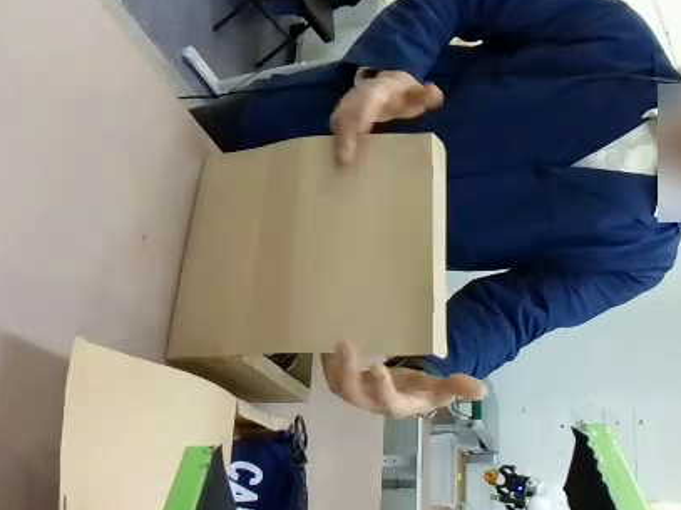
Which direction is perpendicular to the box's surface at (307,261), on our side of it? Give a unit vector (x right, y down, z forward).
(-0.36, -0.37, -0.85)

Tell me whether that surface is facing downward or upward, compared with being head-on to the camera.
Up

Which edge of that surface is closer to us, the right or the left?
Right

